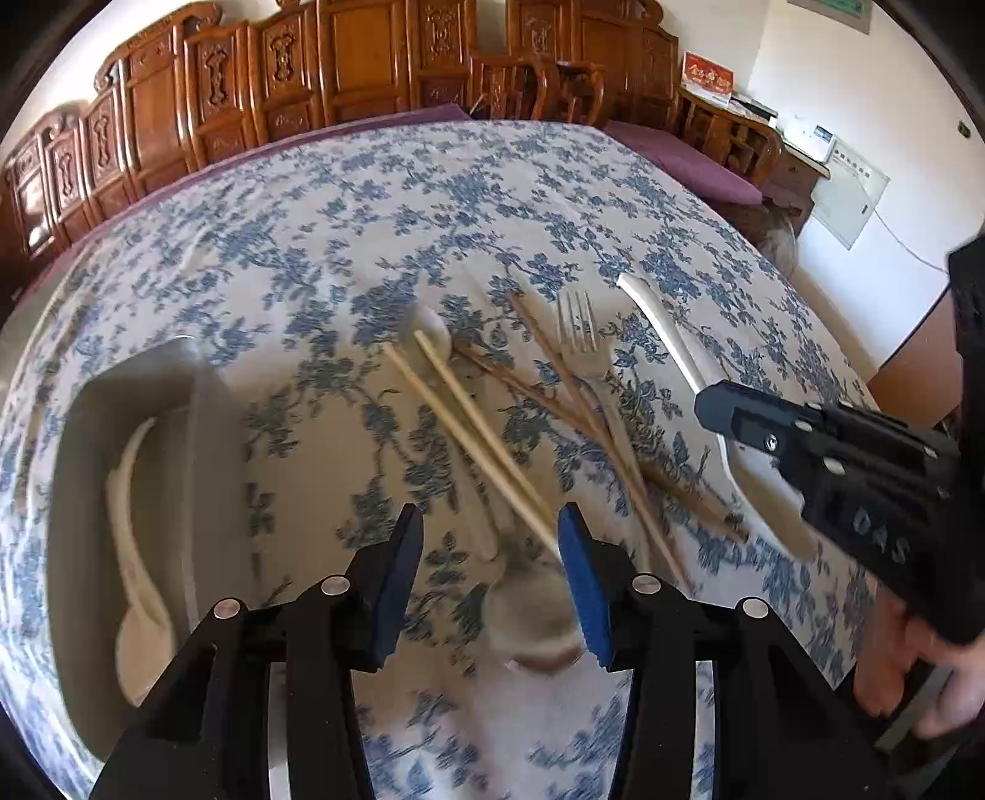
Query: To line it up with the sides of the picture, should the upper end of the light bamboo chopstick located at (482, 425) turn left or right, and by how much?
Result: Turn it 35° right
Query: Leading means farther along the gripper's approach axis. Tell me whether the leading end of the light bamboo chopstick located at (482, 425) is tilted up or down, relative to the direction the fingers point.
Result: Up
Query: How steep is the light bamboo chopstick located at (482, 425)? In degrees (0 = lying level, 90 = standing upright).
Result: 3°
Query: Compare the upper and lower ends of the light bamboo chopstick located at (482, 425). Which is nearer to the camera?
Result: Lower
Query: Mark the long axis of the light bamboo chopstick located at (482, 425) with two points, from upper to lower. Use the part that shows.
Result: (415, 330) and (550, 520)
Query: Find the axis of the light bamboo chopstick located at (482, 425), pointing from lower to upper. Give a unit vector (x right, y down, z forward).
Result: x=-0.55, y=-0.74, z=0.39
